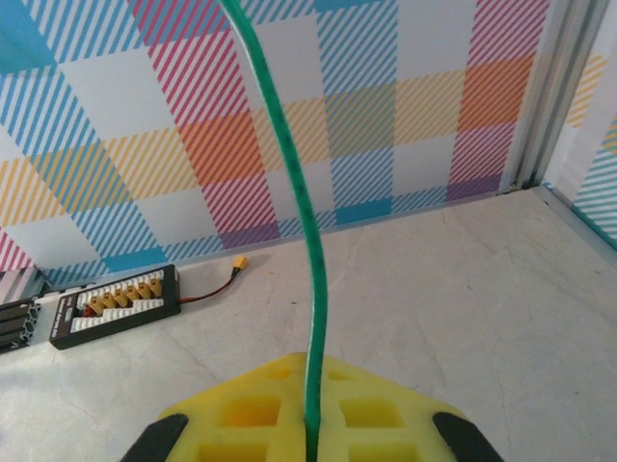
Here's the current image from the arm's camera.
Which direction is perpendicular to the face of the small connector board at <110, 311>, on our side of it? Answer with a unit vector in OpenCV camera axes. x=-0.12, y=-0.72, z=-0.68
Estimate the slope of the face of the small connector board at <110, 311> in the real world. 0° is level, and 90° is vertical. 0°
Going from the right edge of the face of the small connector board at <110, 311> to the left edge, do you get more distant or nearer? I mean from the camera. more distant
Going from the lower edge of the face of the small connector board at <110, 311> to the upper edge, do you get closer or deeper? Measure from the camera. deeper
